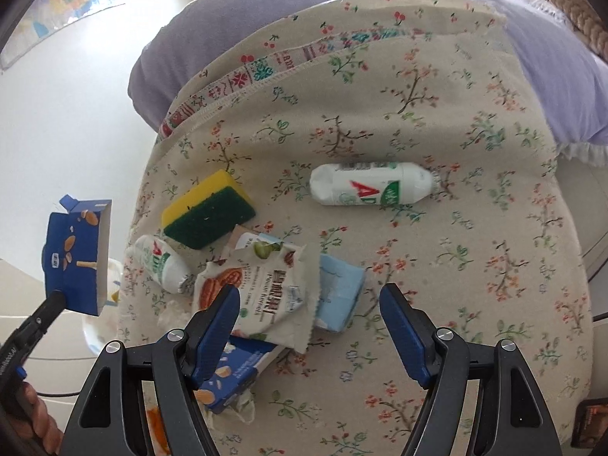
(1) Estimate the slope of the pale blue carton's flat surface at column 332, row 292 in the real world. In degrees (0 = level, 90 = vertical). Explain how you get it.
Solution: Normal (right, down, forward): x=-0.27, y=-0.38, z=-0.88
Up: x=-0.27, y=-0.42, z=-0.87
Result: 2°.
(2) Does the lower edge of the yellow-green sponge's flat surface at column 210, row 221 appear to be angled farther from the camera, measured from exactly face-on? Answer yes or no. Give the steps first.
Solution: Normal (right, down, forward): x=0.38, y=0.78, z=-0.50
Result: Yes.
